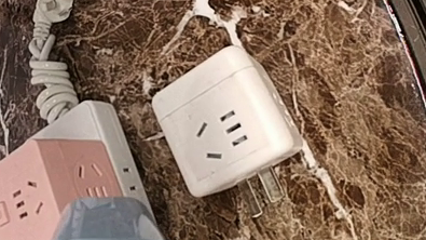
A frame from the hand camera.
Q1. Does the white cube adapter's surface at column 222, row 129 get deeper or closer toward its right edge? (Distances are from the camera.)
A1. closer

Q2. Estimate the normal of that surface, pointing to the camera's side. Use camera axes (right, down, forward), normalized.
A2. [-0.34, -0.06, -0.94]

